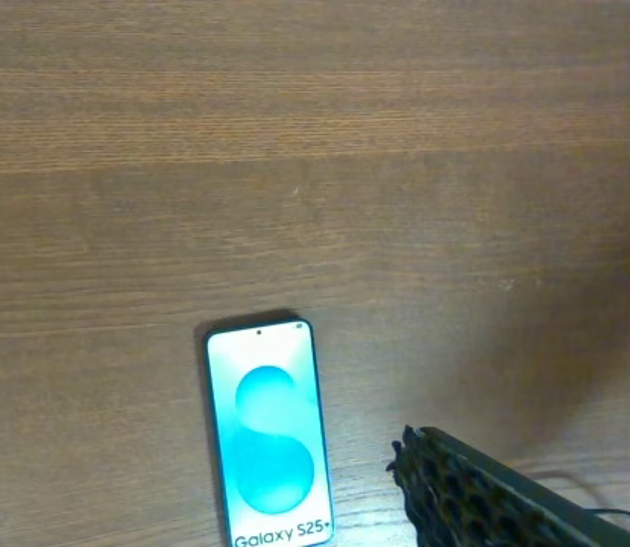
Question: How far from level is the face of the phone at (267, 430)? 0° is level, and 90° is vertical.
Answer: 1 degree

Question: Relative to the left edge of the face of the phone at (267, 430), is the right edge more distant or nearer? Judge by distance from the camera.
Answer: more distant

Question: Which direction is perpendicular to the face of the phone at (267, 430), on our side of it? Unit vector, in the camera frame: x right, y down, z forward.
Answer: [0.40, 0.01, -0.92]

